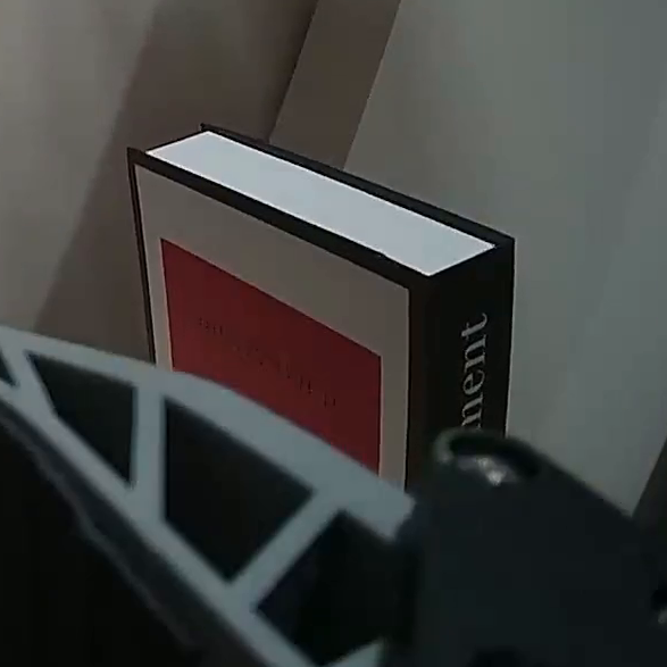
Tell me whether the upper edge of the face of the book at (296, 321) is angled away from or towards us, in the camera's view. Towards.
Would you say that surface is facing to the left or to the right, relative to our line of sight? Left.
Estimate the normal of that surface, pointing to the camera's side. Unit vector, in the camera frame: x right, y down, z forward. (-0.76, 0.33, -0.56)
